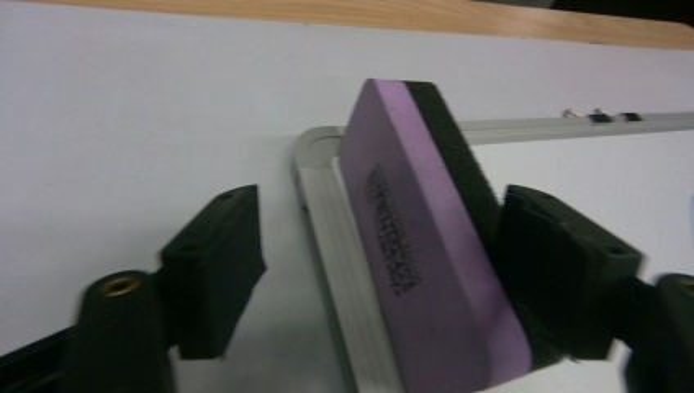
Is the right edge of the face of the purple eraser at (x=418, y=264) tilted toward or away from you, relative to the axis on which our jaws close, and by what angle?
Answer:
Toward by 66°.
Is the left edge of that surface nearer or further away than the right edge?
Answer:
Further away.
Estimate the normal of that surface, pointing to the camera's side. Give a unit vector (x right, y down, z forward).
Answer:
(-0.91, 0.05, -0.40)
